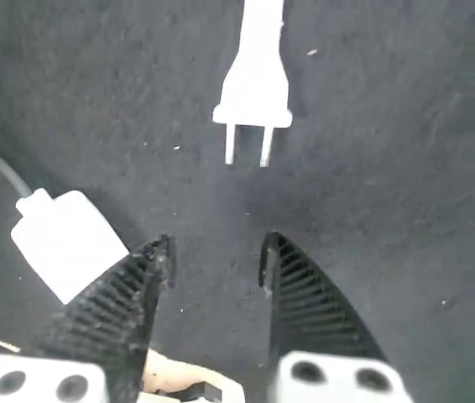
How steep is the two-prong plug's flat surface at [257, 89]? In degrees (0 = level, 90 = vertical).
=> 14°.
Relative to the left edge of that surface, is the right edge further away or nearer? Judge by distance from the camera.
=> Further away.
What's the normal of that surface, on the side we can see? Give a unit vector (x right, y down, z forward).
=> (0.10, 0.30, -0.95)
